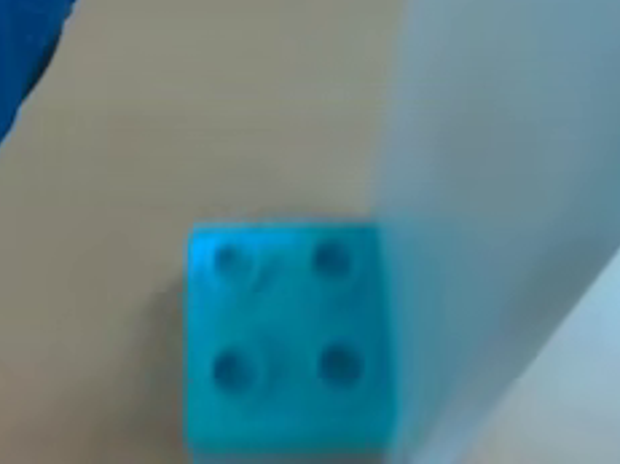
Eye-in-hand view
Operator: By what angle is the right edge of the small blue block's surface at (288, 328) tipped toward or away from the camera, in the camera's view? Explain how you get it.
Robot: Normal (right, down, forward): x=0.06, y=-0.32, z=-0.94
Result: 3 degrees away from the camera
